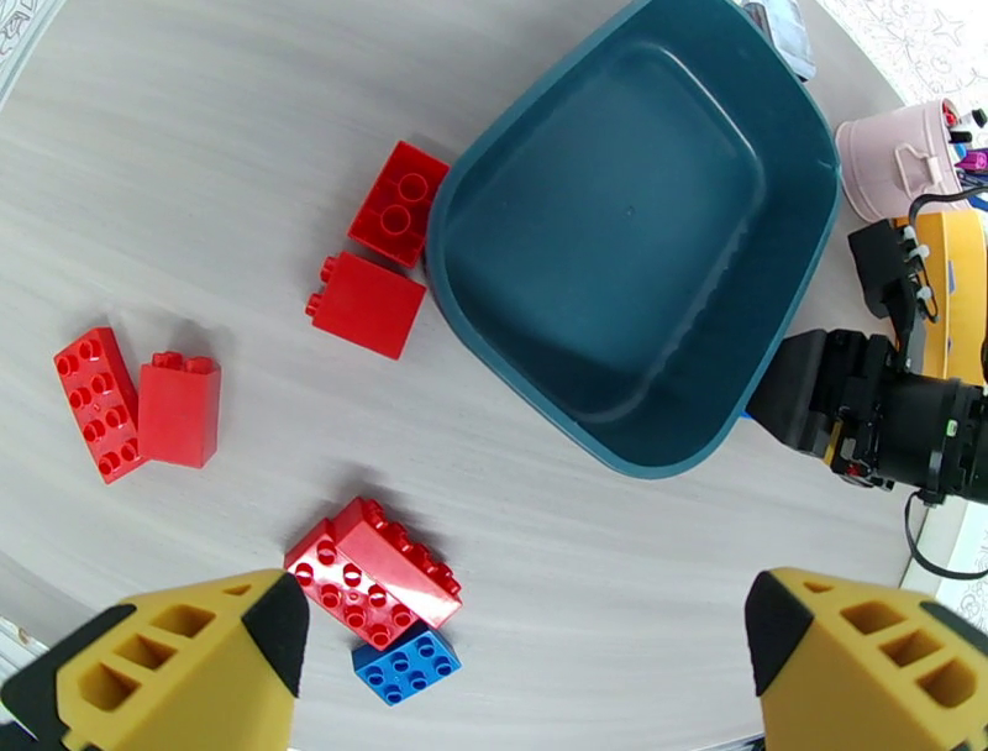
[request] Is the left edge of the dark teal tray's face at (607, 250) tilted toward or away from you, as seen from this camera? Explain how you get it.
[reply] Normal (right, down, forward): [0.31, 0.09, -0.95]
Result: toward me
